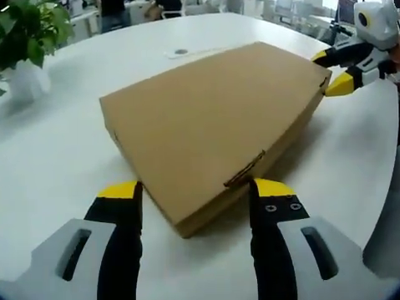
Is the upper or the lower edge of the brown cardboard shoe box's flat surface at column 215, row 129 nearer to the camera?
the lower edge
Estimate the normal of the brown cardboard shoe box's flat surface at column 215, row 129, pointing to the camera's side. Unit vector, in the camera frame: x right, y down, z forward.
x=-0.01, y=-0.60, z=-0.80
